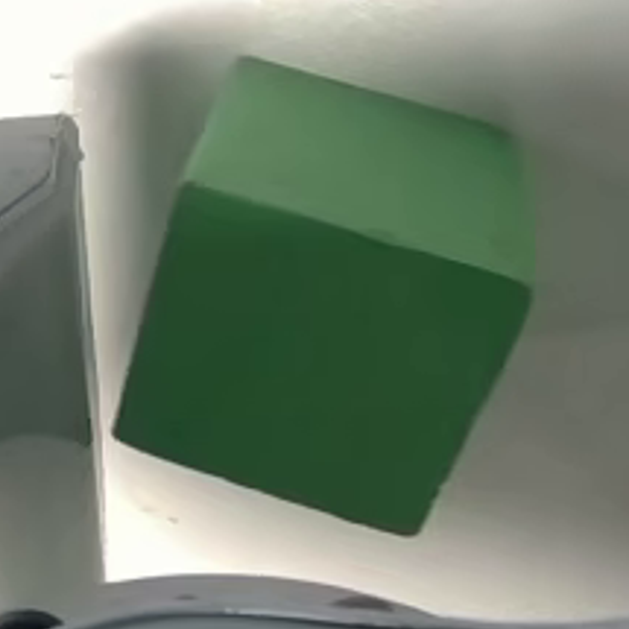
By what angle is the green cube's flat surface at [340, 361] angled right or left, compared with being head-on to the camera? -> 5 degrees left
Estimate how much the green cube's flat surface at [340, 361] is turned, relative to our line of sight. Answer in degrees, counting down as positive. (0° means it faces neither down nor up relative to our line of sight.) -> 32
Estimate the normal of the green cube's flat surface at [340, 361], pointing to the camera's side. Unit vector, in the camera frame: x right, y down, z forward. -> [-0.09, 0.49, -0.87]
